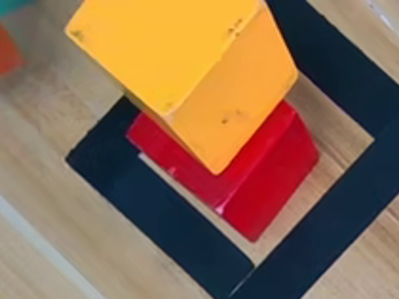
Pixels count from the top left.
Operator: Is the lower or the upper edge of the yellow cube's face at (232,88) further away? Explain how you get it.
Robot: Normal (right, down, forward): [0.65, 0.55, -0.52]
Result: the lower edge
